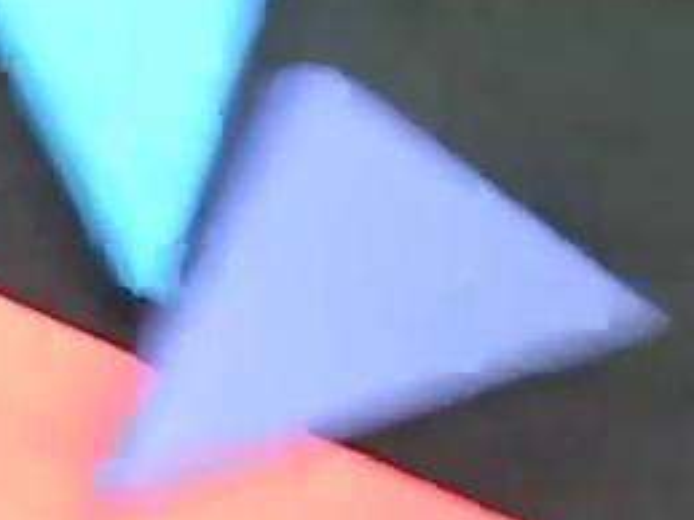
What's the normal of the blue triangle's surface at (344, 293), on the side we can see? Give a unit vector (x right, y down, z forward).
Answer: (0.45, 0.05, -0.89)
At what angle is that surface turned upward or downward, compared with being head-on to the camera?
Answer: Down by 5 degrees.
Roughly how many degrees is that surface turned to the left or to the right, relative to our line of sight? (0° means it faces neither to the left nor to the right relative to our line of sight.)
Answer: Right by 27 degrees.
